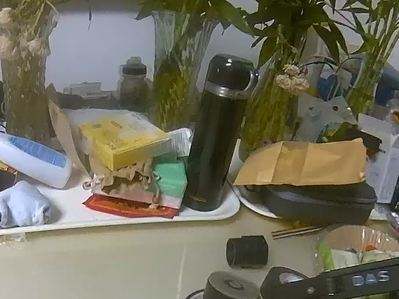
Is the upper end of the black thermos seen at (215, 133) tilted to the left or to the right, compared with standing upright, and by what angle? 0°
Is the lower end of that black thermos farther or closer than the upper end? farther
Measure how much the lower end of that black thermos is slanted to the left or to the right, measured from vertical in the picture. 13° left
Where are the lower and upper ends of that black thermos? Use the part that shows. (198, 211) and (233, 55)
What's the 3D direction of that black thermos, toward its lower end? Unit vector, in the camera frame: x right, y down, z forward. [-0.18, 0.89, 0.42]
